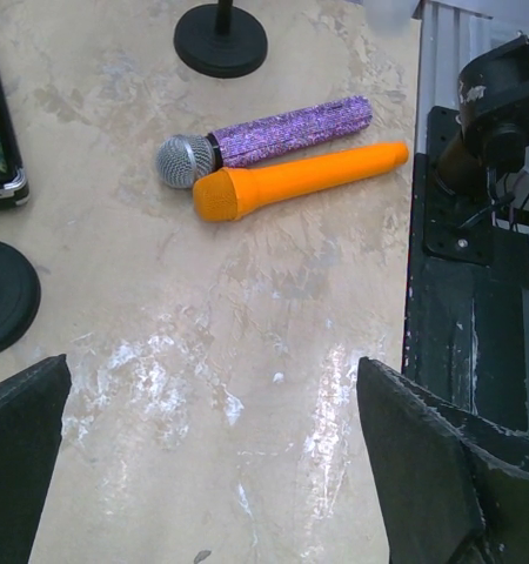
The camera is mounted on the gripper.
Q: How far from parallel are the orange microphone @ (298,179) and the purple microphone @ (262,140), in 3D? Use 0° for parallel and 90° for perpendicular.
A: 3°.
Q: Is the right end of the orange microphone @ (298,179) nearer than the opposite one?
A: No.
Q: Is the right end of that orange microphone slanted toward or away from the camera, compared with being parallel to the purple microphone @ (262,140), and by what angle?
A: 0°.
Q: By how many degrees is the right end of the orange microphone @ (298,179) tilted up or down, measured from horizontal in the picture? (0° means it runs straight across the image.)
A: Up by 14°.
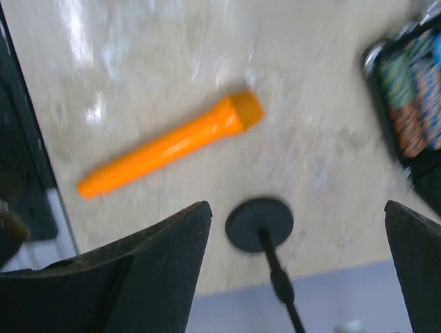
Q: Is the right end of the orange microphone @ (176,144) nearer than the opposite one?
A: Yes.
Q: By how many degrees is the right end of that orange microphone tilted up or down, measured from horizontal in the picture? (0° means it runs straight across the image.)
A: Up by 27°.
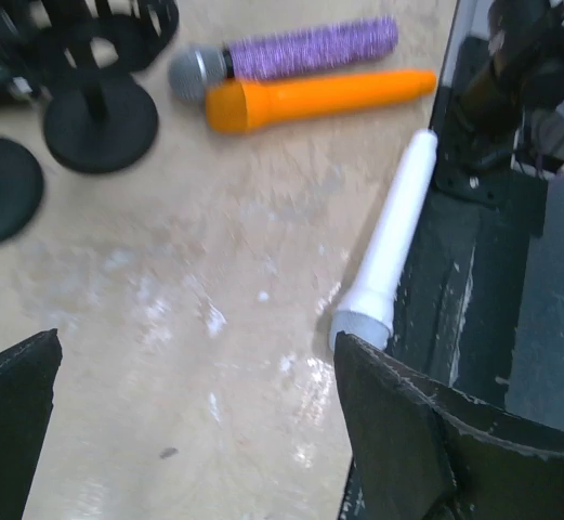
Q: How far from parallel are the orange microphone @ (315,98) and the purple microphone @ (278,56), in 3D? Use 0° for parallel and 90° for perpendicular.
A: 3°.
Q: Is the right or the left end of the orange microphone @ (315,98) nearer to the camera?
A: Left.
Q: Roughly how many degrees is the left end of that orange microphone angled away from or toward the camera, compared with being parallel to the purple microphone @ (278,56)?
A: 0°.
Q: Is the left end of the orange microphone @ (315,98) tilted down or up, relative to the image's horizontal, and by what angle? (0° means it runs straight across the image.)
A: Down by 8°.
